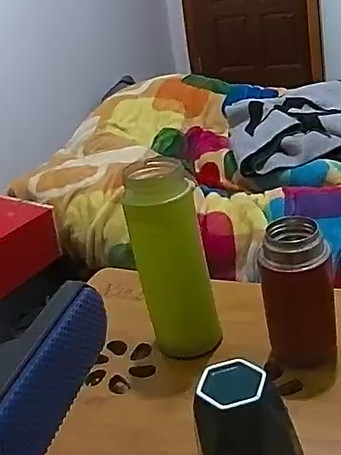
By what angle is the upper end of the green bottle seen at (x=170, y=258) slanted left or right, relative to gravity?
1° left
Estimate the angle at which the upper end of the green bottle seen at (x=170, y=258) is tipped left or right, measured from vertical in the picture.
12° left
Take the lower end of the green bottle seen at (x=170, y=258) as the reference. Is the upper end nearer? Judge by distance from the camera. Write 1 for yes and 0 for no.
1
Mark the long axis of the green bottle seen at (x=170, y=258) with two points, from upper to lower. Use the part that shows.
(x=150, y=158) and (x=194, y=357)
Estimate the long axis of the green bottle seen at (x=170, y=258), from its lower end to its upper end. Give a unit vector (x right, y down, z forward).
[-0.17, -0.89, -0.41]
